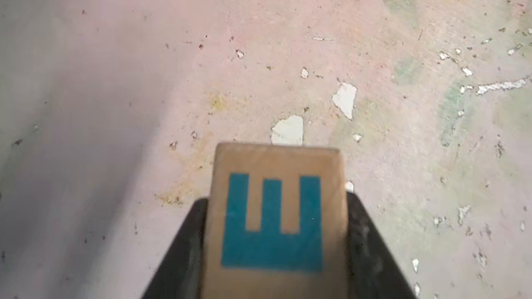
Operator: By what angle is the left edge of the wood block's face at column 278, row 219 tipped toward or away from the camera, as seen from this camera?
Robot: 2° toward.
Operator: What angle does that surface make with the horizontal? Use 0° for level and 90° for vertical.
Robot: 20°.
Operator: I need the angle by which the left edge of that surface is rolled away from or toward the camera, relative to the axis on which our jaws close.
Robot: 2° toward.
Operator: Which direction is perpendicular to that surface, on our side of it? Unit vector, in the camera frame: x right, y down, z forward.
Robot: x=0.01, y=-0.22, z=-0.97
